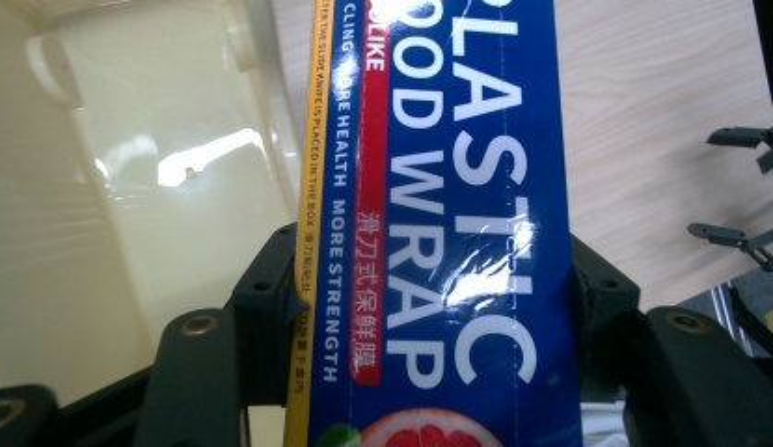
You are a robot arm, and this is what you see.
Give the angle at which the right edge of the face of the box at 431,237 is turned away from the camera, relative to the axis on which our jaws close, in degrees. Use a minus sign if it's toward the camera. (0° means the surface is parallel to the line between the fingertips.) 3
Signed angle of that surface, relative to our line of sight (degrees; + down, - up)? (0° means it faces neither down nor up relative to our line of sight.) -11
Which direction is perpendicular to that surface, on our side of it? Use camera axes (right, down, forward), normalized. (0.07, -0.22, -0.97)
